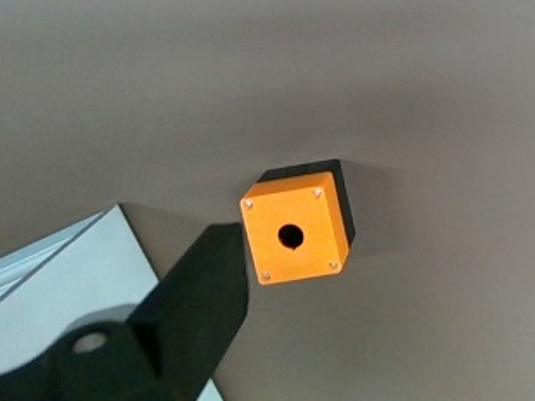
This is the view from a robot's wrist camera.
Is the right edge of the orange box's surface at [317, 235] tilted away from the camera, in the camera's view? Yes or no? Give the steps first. Normal (right, down, forward): x=-0.29, y=0.38, z=-0.88
Result: no
